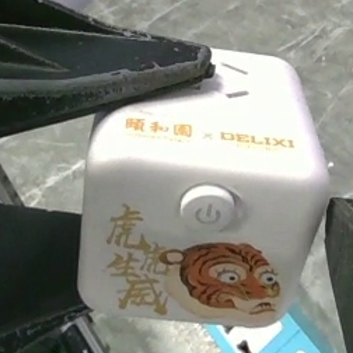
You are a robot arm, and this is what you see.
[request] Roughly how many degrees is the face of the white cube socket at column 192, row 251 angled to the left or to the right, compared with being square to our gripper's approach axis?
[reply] left by 1°
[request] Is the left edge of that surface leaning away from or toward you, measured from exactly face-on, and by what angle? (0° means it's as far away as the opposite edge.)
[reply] 0°
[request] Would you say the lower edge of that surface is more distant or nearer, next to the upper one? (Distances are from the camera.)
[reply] more distant
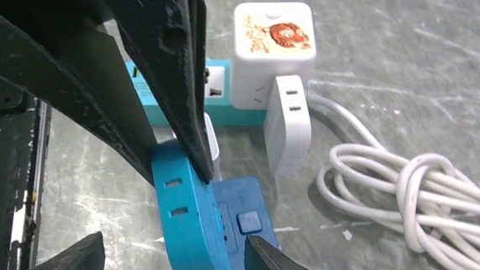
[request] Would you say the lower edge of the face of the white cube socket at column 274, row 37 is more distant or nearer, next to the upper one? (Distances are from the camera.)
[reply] nearer
